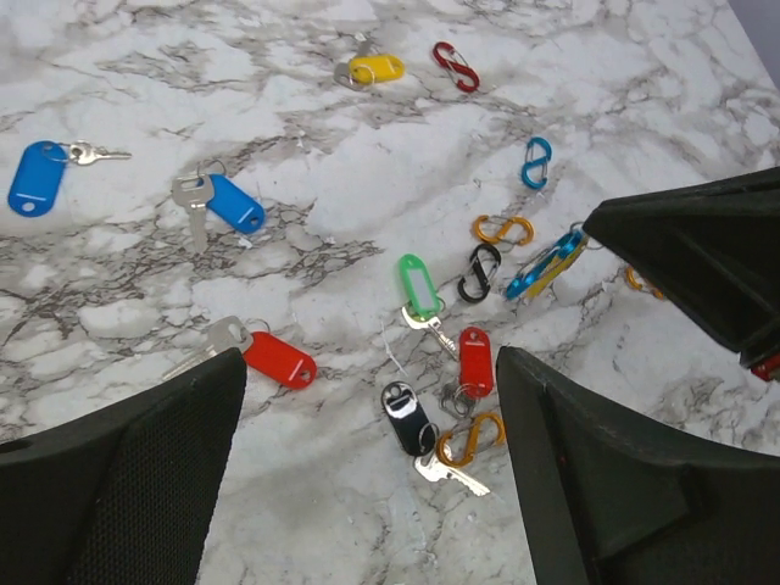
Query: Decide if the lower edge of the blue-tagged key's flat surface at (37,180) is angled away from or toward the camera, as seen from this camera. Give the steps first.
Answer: Normal (right, down, forward): x=0.35, y=-0.27, z=-0.90
Result: Toward the camera
